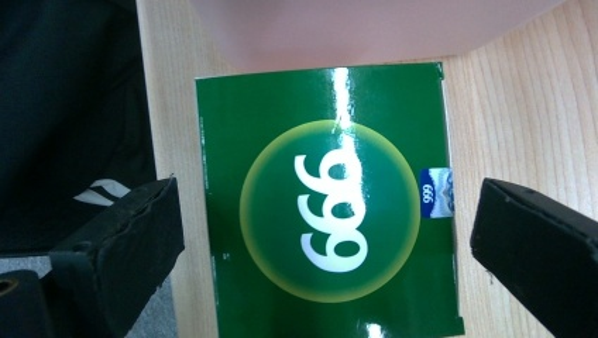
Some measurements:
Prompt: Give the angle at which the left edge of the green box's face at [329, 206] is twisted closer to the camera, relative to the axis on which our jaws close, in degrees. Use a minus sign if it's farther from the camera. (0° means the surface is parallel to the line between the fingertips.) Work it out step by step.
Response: Normal (right, down, forward): (0.04, -0.01, -1.00)
Line between the fingertips: (1.00, 0.01, 0.01)
Result: 2

